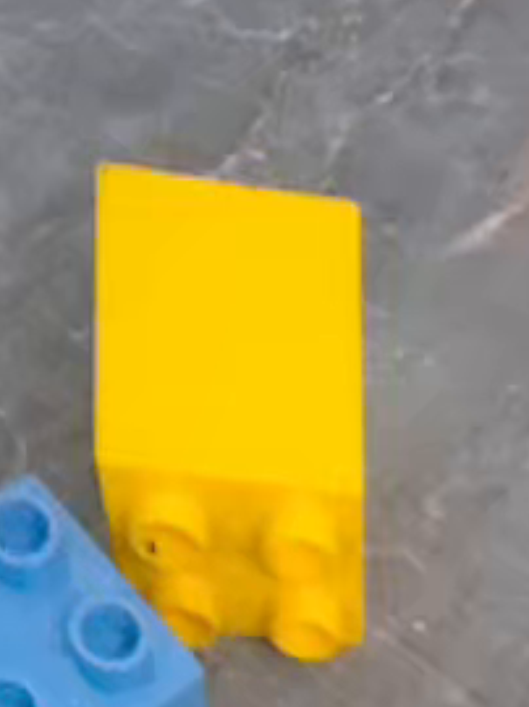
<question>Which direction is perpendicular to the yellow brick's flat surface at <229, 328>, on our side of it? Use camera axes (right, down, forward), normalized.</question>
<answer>[-0.02, -0.62, -0.79]</answer>
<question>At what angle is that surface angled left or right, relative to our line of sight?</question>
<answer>left by 2°</answer>
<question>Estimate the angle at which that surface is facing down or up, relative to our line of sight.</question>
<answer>up by 39°</answer>
